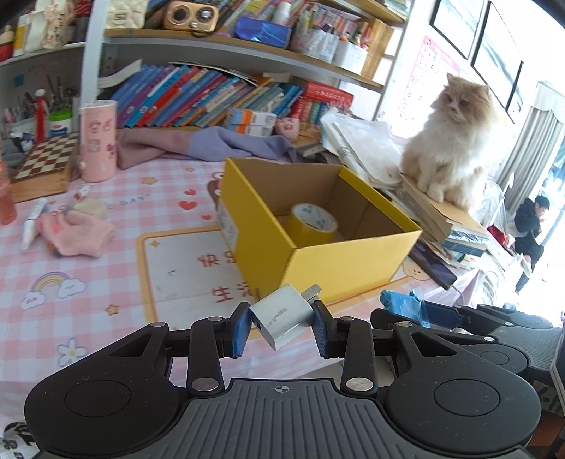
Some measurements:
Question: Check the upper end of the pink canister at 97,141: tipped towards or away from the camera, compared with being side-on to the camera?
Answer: towards

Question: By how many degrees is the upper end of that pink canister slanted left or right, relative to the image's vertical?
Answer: right by 1 degree

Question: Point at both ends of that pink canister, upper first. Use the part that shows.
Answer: 99,100 and 98,181

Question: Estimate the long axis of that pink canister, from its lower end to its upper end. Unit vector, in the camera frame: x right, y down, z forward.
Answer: [0.27, -0.81, -0.53]

